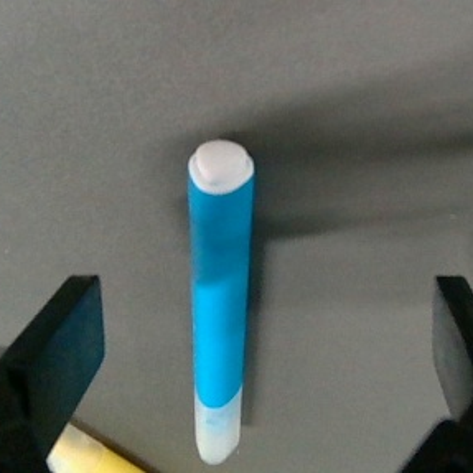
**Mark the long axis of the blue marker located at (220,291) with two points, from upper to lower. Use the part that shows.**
(223,140) and (215,463)

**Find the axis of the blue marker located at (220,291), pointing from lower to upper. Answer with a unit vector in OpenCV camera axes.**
(0.02, -0.67, -0.74)

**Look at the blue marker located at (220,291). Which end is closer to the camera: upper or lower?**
the upper end

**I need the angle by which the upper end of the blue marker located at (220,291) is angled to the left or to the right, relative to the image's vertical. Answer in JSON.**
{"direction": "right", "degrees": 1}

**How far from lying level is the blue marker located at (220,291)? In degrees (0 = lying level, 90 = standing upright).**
0 degrees

